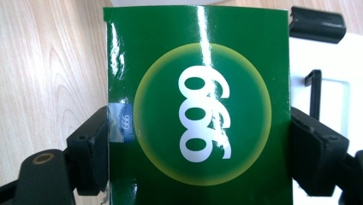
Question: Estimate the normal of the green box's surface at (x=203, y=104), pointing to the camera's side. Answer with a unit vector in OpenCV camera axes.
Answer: [0.04, 0.02, -1.00]

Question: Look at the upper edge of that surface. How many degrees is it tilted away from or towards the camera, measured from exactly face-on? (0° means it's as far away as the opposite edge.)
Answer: 2° towards

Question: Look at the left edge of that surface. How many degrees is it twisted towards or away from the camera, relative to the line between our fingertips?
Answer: 2° towards

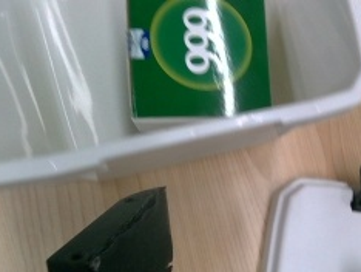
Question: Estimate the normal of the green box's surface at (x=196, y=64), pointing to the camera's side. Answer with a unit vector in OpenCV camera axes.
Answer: [-0.09, -0.17, -0.98]

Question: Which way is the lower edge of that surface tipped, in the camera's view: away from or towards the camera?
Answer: towards

